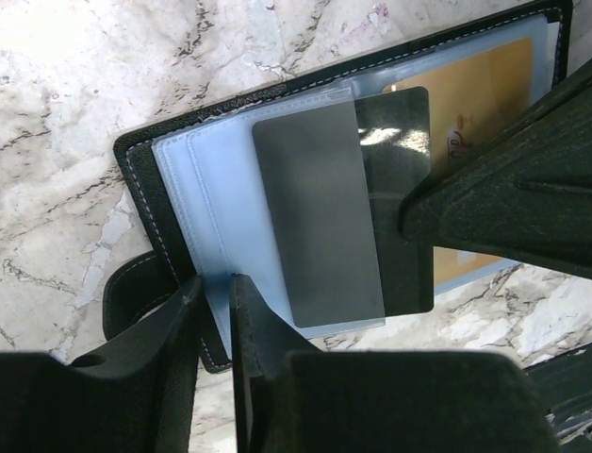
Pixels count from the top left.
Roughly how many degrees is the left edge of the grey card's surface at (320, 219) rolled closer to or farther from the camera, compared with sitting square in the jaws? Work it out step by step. Normal (right, down, forward): x=0.17, y=0.39, z=-0.90
Line between the fingertips: x=0.99, y=0.00, z=0.16
Result: 1° closer.
